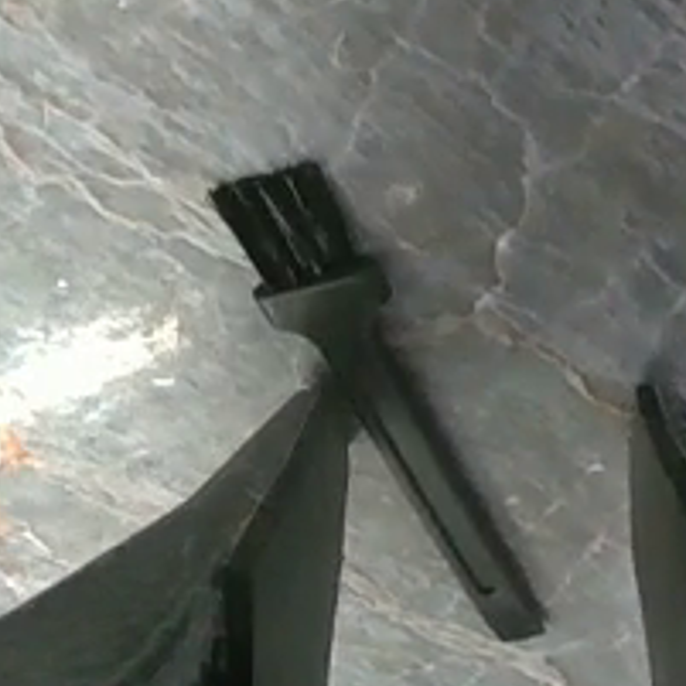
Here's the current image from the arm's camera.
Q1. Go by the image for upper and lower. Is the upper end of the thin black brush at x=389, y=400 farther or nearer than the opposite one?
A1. nearer

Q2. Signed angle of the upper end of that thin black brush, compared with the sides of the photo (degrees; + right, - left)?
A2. -30

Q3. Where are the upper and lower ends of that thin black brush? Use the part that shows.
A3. x=254, y=167 and x=528, y=638

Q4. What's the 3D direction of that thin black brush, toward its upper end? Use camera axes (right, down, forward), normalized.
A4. x=-0.40, y=-0.68, z=-0.62

